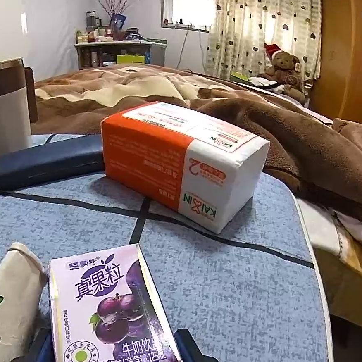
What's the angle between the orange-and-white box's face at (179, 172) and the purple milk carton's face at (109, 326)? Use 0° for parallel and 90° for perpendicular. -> 90°.
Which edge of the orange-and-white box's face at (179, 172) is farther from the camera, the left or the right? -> Left.
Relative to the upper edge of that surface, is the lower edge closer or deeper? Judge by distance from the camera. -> Deeper.
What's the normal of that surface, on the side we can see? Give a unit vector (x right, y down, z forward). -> (-0.51, 0.36, -0.78)
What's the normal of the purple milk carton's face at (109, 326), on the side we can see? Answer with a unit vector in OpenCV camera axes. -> (0.09, -0.88, -0.47)
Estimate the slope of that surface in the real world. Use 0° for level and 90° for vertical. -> 4°.
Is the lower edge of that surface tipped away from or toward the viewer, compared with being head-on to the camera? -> Toward.
